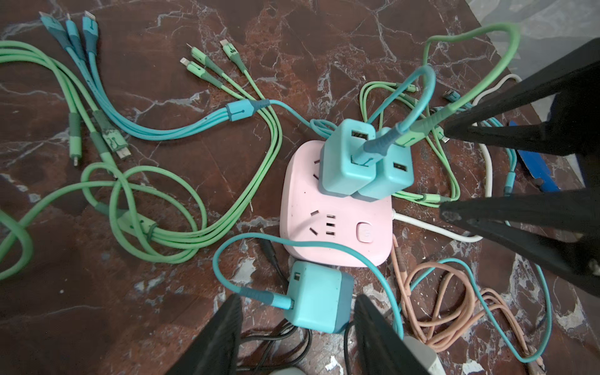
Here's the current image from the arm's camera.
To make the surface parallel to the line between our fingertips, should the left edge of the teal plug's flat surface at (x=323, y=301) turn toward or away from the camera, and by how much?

turn it 21° away from the camera

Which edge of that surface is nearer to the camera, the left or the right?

the left edge

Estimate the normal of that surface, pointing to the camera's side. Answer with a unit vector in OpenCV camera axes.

[0.38, -0.25, -0.89]

